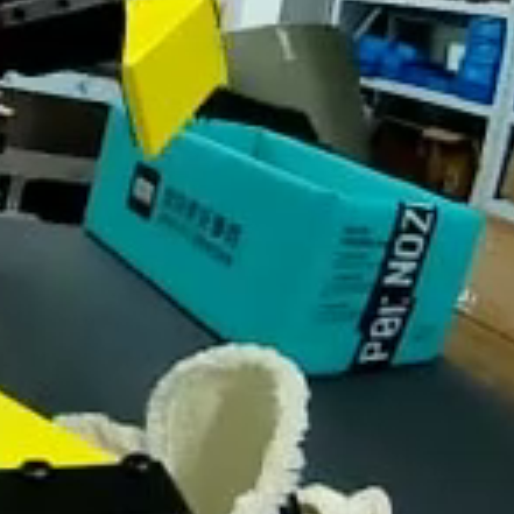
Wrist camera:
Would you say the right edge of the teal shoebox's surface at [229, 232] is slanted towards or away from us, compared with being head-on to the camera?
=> Towards us.
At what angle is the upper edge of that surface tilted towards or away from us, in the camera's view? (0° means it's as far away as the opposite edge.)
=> 5° away from us.
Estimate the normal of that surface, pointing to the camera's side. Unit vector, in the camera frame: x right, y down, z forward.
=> [-0.73, -0.04, -0.68]
